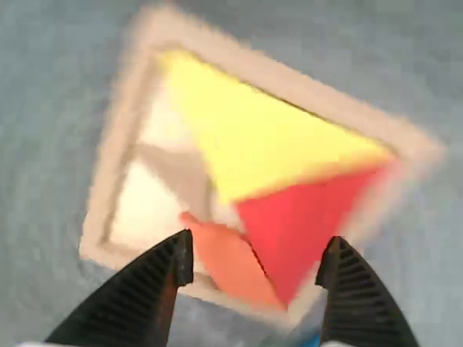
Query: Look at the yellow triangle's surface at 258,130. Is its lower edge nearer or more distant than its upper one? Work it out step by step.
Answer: Normal (right, down, forward): x=-0.13, y=0.38, z=-0.92
Result: More distant.
